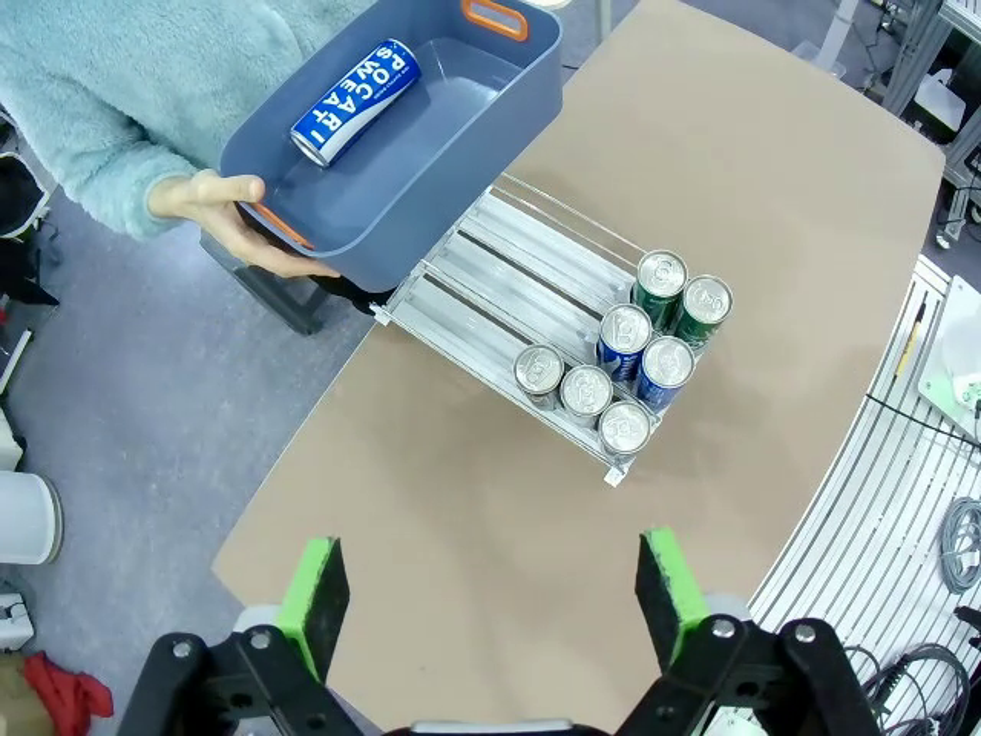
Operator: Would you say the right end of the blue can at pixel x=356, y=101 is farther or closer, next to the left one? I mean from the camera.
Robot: Farther.
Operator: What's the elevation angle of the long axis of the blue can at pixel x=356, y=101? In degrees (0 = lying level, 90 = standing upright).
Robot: 1°.
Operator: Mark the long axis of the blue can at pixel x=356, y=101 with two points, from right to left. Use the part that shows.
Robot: x=410, y=52 and x=304, y=152
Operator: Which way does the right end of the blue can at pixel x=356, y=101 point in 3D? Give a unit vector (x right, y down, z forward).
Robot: (0.65, -0.76, 0.08)
